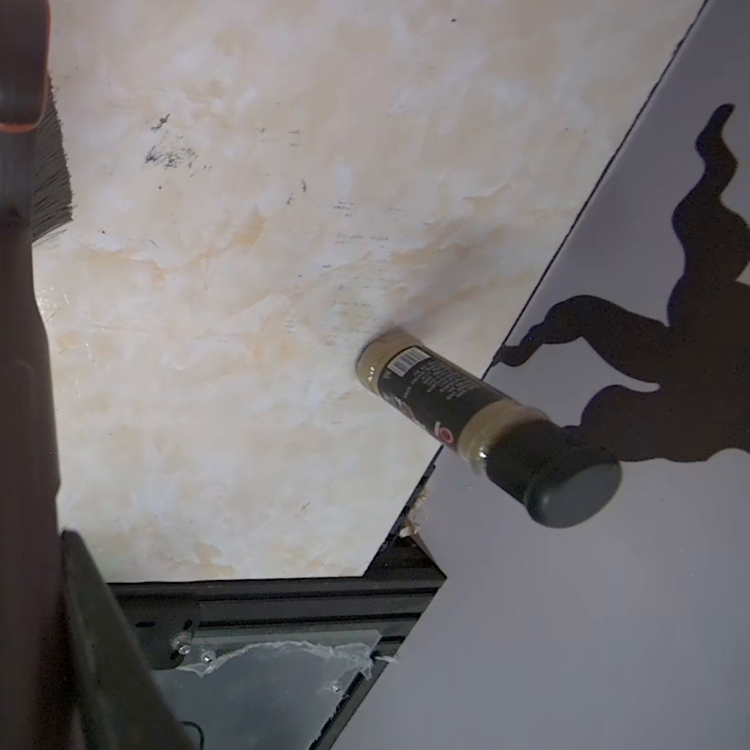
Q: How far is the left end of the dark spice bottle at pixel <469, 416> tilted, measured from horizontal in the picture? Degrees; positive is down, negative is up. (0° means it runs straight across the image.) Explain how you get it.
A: Ends: left <368, 344>; right <601, 508>
Result: -35
